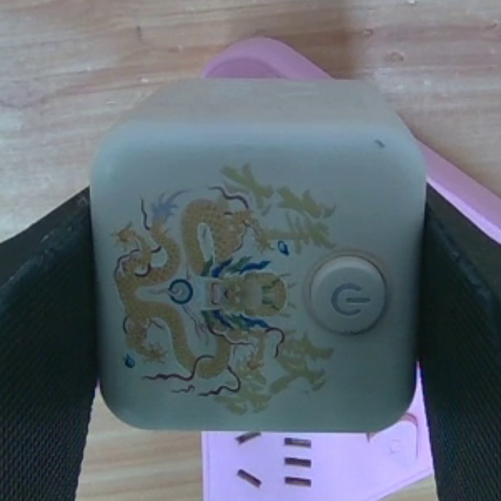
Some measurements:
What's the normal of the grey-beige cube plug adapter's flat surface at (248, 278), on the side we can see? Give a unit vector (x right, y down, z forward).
(-0.08, 0.37, -0.93)

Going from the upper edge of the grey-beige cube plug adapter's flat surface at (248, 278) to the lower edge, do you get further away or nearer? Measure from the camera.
Further away.

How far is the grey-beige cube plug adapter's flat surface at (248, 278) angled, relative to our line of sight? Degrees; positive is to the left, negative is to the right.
5

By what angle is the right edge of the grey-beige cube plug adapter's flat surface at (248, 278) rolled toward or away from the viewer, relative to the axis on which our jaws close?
1° toward the viewer.

